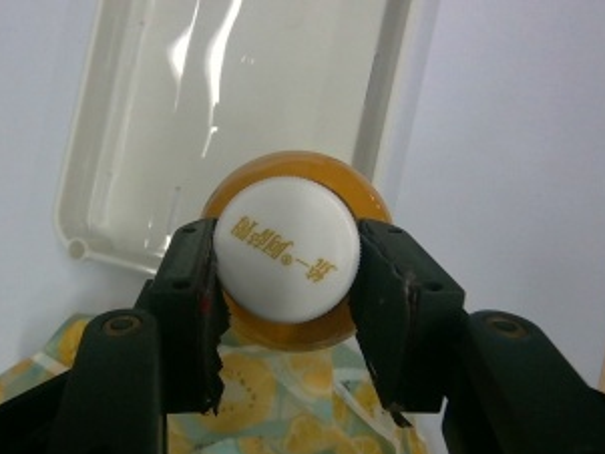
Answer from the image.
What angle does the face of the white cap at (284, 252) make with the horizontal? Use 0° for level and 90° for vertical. 1°.
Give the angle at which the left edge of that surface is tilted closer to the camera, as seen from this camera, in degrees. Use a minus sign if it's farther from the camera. -4
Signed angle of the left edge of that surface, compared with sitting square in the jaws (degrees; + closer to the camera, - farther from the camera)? -9
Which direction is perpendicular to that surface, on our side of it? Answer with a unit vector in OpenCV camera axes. (-0.03, -0.04, -1.00)
